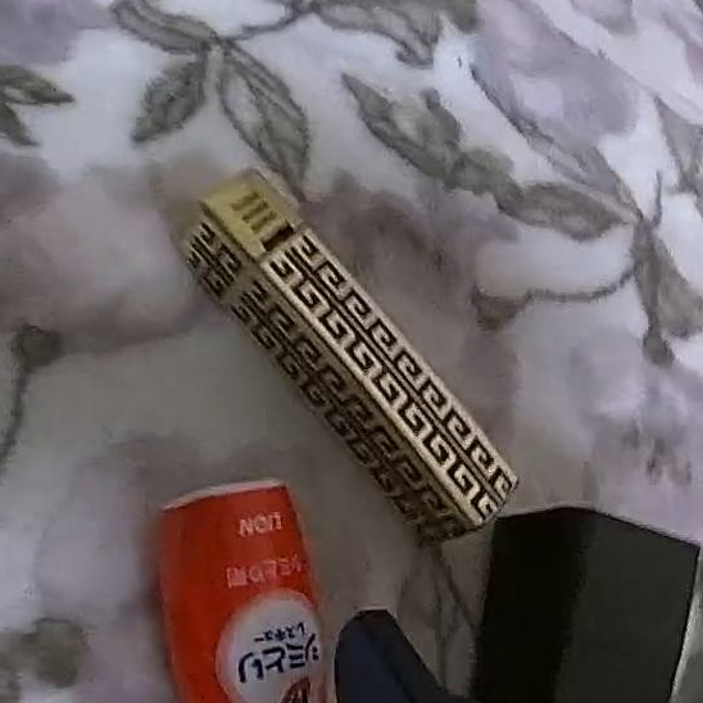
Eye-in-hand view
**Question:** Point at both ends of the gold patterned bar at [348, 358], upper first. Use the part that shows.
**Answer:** [202, 200] and [484, 523]

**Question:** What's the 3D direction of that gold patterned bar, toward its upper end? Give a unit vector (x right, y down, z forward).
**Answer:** [-0.66, -0.75, -0.04]

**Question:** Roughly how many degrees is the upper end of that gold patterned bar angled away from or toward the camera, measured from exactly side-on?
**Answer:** Toward the camera by 2 degrees.

